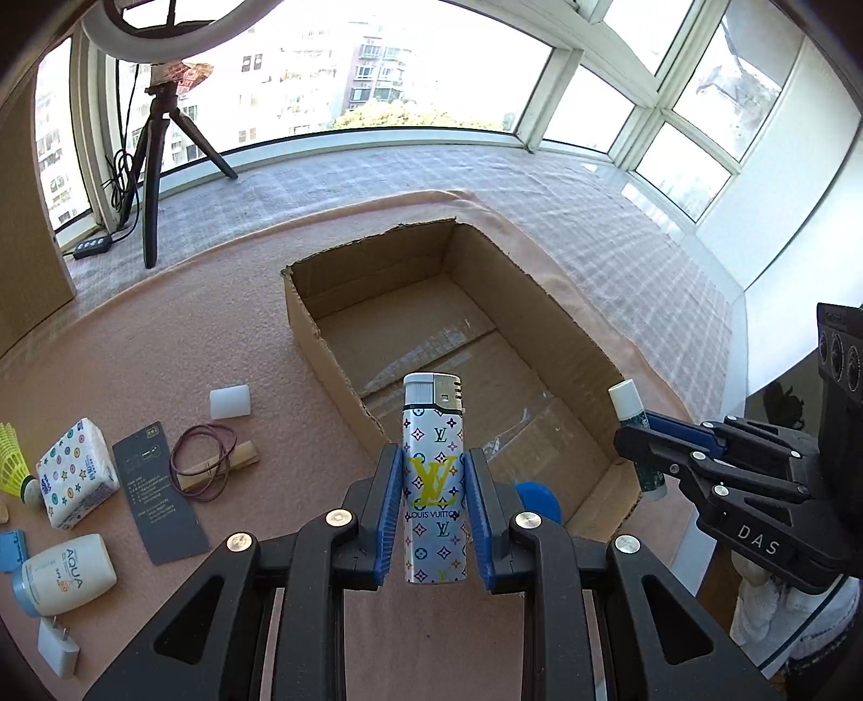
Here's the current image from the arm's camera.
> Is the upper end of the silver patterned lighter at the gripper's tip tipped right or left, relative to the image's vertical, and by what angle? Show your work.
Ends: upper (431, 372); lower (435, 584)
Result: 1° left
